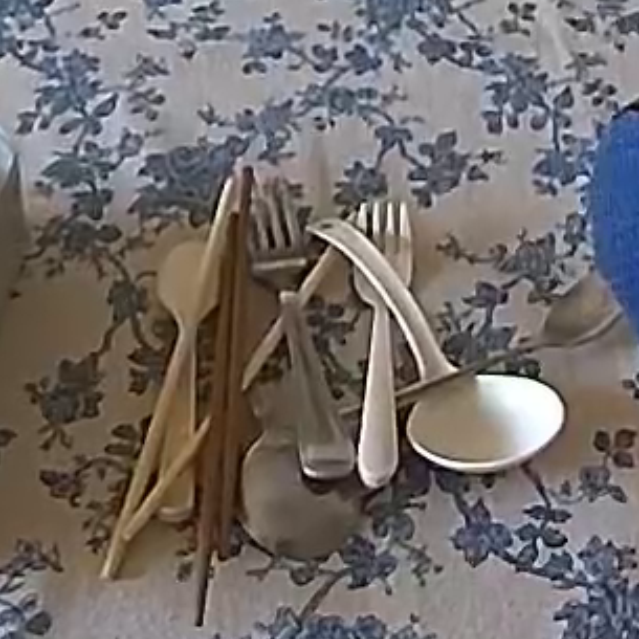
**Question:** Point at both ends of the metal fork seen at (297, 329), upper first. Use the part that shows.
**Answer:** (266, 175) and (326, 482)

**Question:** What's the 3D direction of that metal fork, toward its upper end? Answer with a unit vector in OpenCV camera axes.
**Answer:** x=-0.15, y=-0.64, z=0.76

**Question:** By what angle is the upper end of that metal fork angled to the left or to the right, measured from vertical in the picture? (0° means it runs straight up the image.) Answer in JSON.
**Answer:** {"direction": "left", "degrees": 11}

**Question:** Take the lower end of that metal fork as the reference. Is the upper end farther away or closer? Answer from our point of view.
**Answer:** farther away

